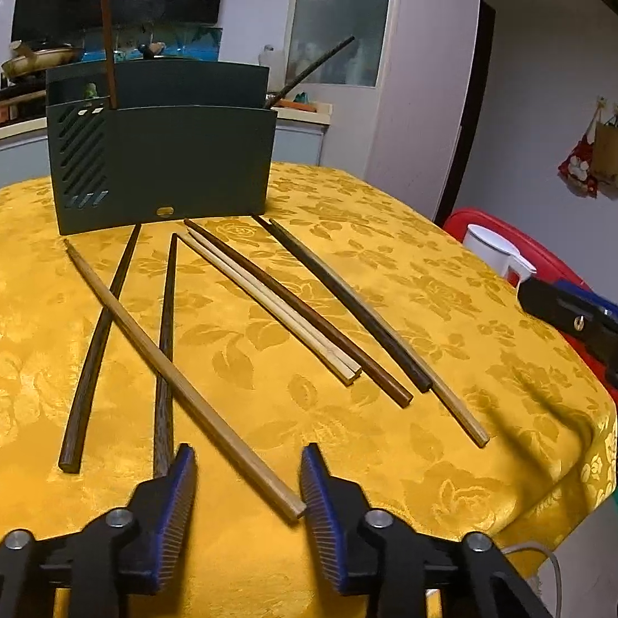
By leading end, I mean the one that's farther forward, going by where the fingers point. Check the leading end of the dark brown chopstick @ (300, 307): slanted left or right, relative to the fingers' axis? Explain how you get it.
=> Ends: left (185, 219); right (410, 402)
Axis, right to left (right, down, forward): (-0.65, -0.52, 0.55)
Fingers: (-0.19, -0.09, 0.98)
Result: left
